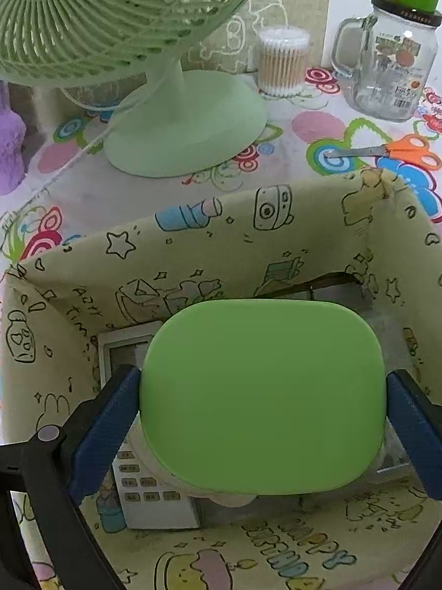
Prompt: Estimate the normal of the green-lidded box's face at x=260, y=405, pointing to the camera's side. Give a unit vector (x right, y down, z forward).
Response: [-0.13, -0.31, -0.94]

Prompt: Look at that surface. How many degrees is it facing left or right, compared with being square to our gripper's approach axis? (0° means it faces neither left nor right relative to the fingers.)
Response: 2° left

